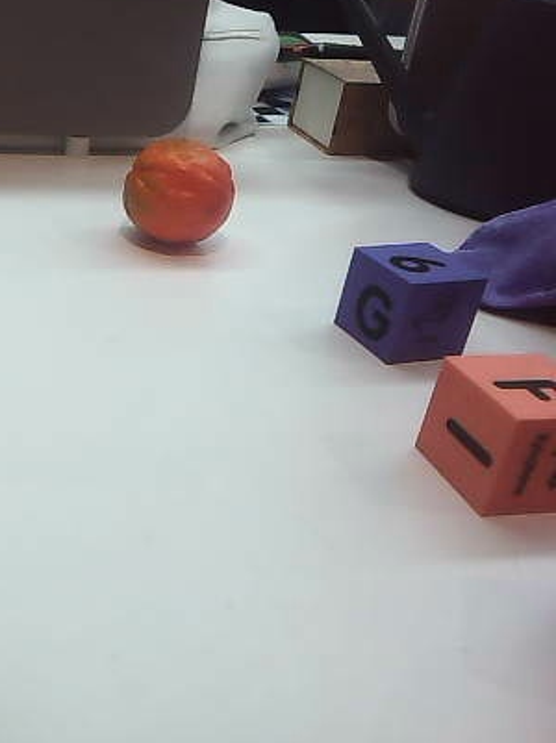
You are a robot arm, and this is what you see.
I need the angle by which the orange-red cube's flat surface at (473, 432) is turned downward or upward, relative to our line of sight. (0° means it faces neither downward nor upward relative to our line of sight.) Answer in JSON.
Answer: {"direction": "down", "degrees": 6}
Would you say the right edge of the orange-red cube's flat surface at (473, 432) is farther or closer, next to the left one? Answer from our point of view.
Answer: closer
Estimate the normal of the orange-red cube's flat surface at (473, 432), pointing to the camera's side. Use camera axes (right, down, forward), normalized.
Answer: x=-0.88, y=0.03, z=-0.47
